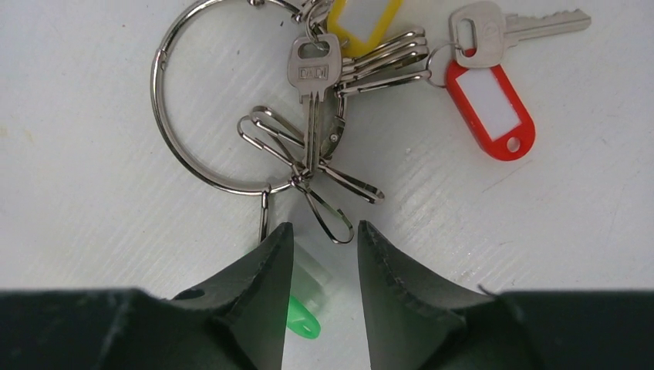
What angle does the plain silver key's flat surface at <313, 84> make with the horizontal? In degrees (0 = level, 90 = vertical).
21°

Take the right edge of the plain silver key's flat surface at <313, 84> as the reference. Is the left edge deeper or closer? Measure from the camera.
Deeper

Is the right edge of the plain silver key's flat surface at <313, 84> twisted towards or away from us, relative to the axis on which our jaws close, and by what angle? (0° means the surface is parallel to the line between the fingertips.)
Towards us by 23°

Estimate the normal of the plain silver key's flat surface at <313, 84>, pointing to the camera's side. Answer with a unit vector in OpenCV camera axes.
(-0.40, 0.12, -0.91)

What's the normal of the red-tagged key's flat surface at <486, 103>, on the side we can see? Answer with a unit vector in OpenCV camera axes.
(-0.05, 0.13, -0.99)

